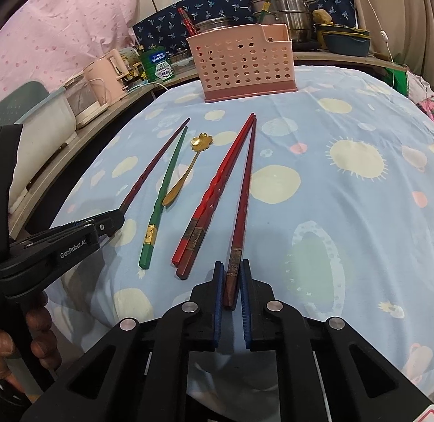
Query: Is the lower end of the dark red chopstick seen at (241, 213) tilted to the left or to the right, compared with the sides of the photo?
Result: left
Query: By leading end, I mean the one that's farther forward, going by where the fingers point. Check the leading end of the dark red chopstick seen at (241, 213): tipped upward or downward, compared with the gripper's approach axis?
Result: up
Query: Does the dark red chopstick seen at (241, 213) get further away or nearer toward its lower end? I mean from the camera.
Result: nearer
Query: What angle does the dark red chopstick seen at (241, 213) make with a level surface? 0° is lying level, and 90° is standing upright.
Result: 2 degrees
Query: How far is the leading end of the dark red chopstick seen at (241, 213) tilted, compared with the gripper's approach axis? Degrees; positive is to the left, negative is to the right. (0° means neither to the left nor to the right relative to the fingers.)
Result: -10
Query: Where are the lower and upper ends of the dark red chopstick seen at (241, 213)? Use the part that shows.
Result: (227, 309) and (255, 118)
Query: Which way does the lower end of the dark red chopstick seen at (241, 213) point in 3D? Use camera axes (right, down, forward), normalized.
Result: (-0.19, 0.75, -0.63)
